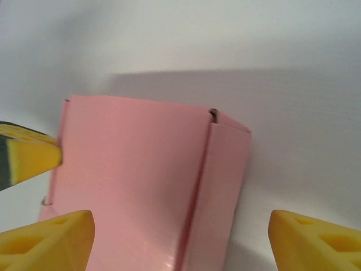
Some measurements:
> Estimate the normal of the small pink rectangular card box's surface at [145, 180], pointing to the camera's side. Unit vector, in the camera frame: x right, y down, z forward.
x=-0.62, y=-0.09, z=-0.78
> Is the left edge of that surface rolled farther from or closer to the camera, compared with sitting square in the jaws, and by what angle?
Farther by 38 degrees
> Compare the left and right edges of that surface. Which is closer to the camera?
Right
